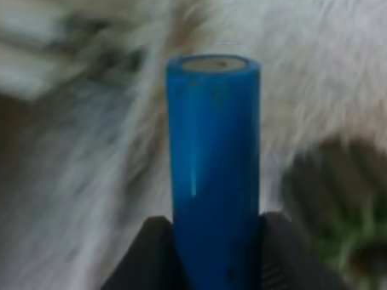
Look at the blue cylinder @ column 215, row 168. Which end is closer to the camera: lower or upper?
The upper end.
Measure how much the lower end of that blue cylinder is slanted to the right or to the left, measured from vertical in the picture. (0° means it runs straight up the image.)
To the right by 1 deg.
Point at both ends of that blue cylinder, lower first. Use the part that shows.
column 217, row 289 and column 213, row 55
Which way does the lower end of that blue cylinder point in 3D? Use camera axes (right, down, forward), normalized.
[0.03, 0.93, 0.38]
